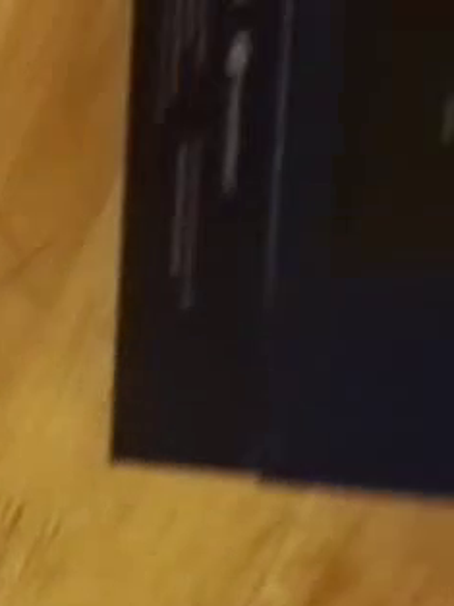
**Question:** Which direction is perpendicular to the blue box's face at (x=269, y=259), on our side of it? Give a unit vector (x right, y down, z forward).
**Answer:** (-0.79, 0.01, -0.61)

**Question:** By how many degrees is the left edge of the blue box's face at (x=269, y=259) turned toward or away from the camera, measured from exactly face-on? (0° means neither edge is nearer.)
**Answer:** away from the camera by 51 deg

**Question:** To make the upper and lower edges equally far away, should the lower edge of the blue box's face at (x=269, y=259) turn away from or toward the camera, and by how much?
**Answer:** 0 deg

